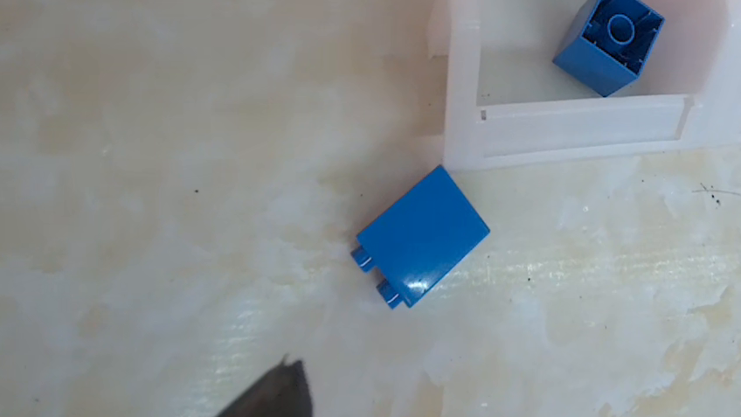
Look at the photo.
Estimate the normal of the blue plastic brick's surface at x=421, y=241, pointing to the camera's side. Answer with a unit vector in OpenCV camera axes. x=0.02, y=-0.07, z=-1.00
